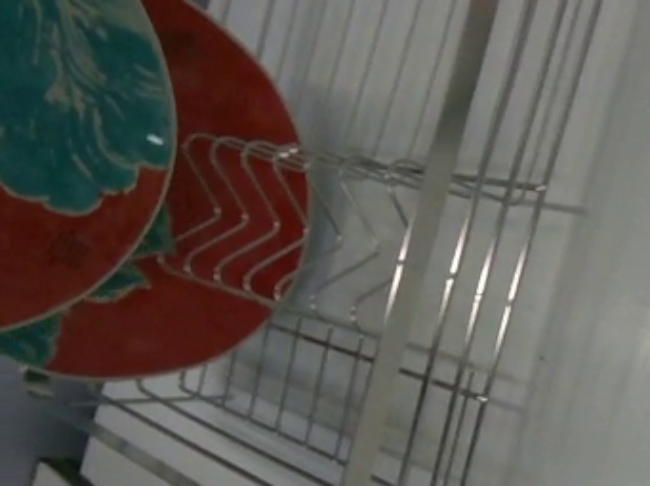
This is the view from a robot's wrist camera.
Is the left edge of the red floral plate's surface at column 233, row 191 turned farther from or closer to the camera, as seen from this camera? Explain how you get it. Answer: Normal (right, down, forward): [0.24, 0.05, -0.97]
Result: closer
